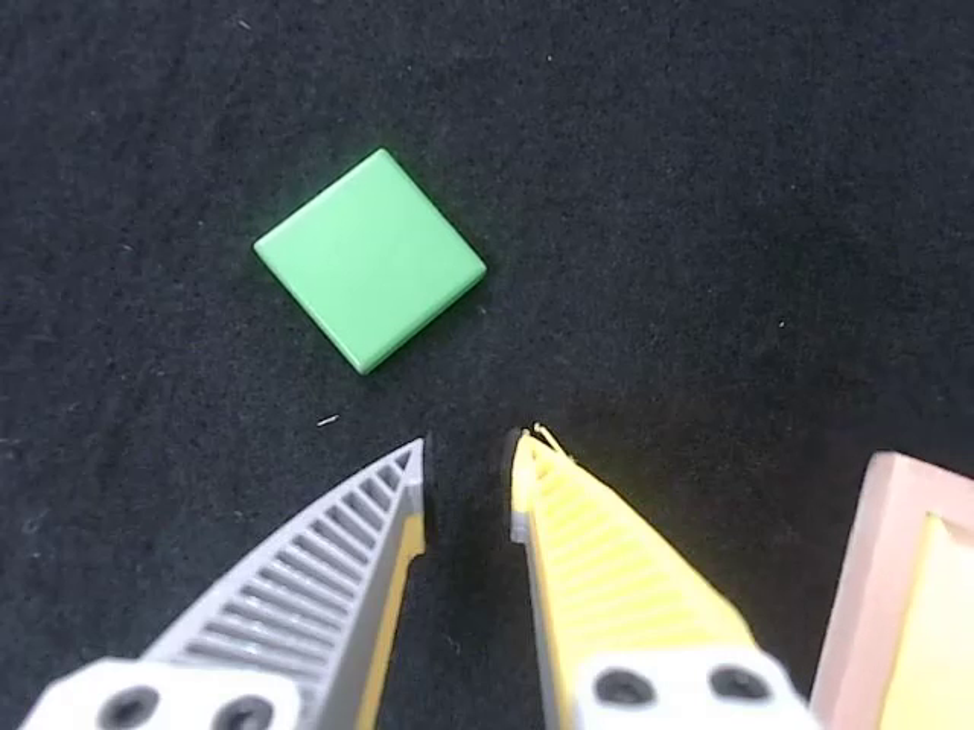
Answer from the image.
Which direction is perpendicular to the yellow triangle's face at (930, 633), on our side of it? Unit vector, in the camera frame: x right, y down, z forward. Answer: [0.02, -0.14, -0.99]
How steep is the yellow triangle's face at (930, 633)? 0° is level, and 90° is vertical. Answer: 5°
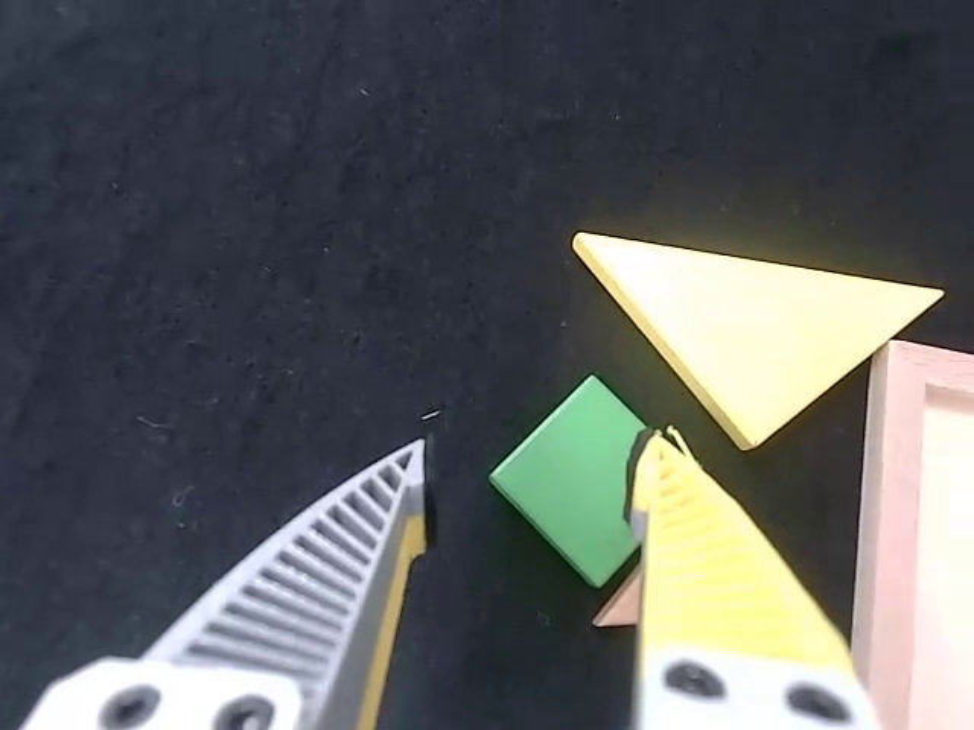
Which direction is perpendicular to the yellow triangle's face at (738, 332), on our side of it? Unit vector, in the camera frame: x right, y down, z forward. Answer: [0.05, -0.28, -0.96]
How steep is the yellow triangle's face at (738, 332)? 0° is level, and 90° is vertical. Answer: 3°
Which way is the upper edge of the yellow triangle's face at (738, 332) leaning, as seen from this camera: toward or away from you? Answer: away
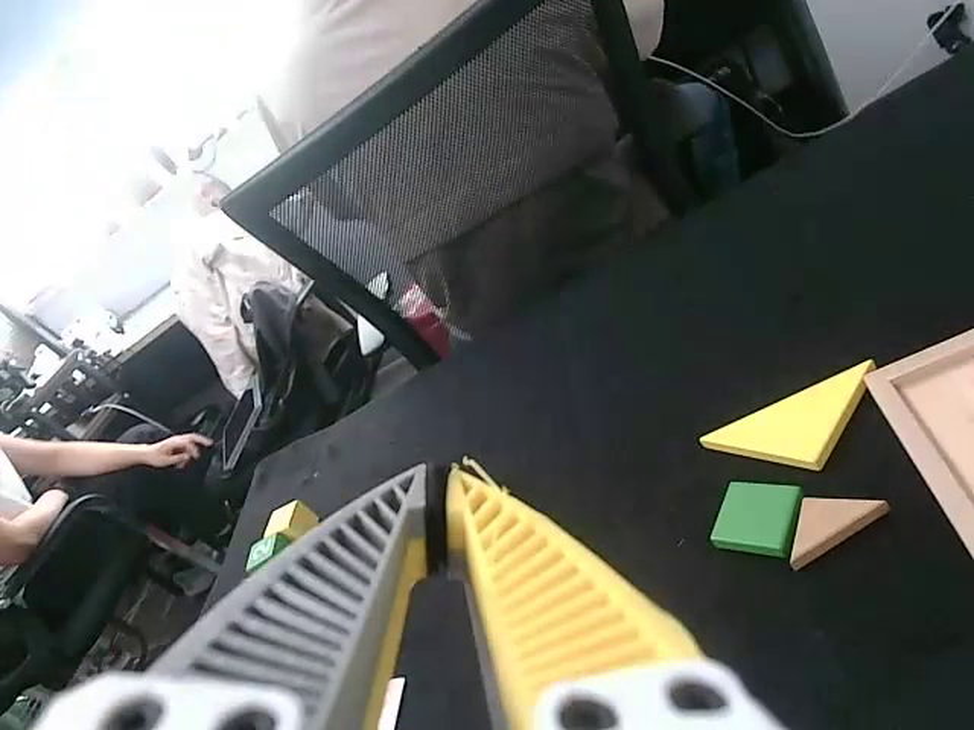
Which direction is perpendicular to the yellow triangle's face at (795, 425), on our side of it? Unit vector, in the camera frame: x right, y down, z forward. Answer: [-0.59, -0.68, -0.43]
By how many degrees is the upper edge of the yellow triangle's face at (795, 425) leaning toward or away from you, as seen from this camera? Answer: 43° away
